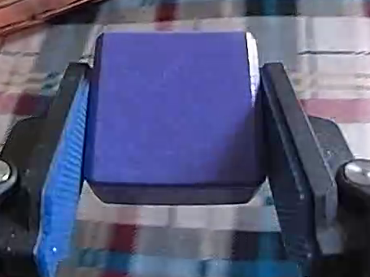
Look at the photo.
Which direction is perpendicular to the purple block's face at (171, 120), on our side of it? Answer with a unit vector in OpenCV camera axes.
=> (0.00, -0.31, -0.95)
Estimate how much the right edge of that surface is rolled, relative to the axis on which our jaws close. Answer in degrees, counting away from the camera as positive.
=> -2
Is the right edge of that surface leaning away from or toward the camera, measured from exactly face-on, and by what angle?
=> toward the camera by 1 degree
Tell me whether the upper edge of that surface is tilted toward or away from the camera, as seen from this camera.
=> away from the camera
